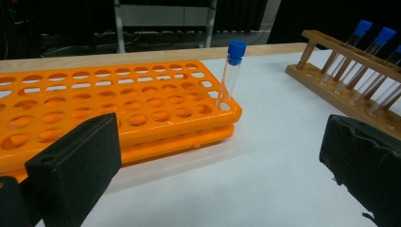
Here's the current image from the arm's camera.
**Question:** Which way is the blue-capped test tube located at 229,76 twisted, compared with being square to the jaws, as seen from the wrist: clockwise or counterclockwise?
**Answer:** Clockwise.

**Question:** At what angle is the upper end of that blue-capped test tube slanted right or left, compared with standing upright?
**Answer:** 1° right.

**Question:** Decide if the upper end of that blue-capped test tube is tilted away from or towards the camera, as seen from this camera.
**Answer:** Towards the camera.

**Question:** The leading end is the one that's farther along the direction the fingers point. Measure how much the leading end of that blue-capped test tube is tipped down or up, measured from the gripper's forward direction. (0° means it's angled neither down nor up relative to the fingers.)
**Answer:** 68° down.

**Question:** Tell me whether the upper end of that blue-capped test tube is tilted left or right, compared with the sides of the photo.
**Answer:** Right.

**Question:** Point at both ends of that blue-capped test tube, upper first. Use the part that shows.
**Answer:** 239,40 and 220,109

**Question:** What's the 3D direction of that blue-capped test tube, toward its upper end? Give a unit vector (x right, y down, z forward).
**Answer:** x=0.15, y=-0.77, z=-0.63

